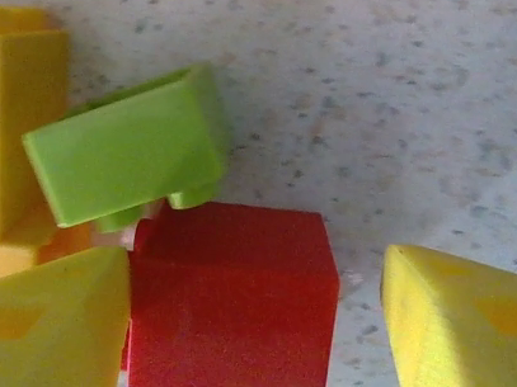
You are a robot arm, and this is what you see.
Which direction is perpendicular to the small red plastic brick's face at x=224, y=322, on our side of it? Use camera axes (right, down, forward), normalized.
[0.03, 0.32, -0.95]

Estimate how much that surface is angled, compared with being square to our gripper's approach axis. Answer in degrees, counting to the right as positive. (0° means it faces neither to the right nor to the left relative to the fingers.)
1

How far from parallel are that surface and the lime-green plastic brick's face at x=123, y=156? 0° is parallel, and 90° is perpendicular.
3°

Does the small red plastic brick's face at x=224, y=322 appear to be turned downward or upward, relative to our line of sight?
Down

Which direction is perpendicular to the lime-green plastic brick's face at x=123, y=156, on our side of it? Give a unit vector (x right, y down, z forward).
[-0.01, 0.35, -0.94]

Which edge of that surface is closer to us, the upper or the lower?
Upper

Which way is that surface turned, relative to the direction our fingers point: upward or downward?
Up

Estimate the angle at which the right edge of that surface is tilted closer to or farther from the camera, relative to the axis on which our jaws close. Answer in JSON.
{"direction": "closer", "degrees": 1}

